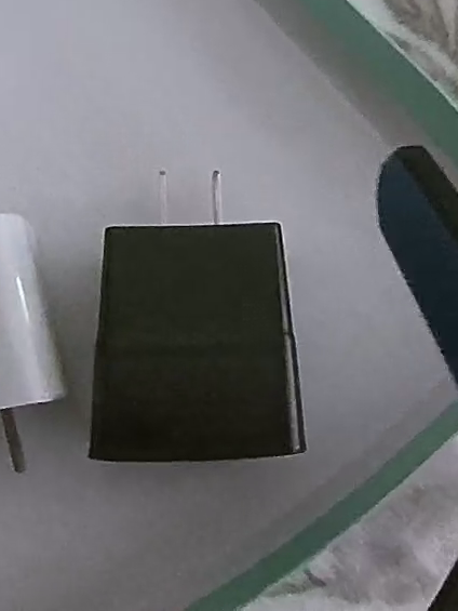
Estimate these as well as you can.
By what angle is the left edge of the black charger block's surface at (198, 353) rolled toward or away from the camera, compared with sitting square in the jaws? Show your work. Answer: Normal (right, down, forward): x=0.09, y=-0.14, z=-0.99
Line between the fingertips: x=0.99, y=-0.03, z=0.12
Result: 1 degree away from the camera.
